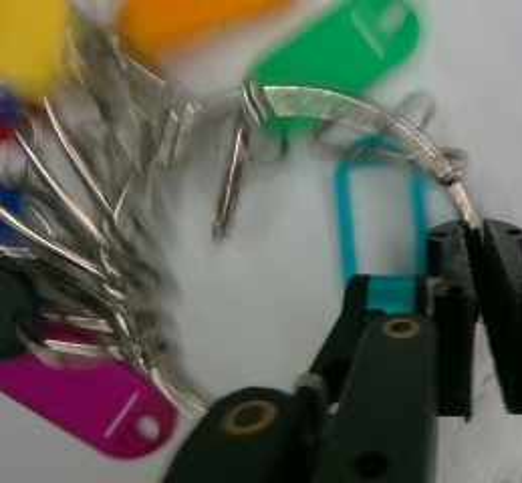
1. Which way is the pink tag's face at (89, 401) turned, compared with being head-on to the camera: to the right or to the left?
left
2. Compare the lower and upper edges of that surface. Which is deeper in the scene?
lower
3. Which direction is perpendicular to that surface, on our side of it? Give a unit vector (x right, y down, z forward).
[-0.29, 0.15, -0.94]
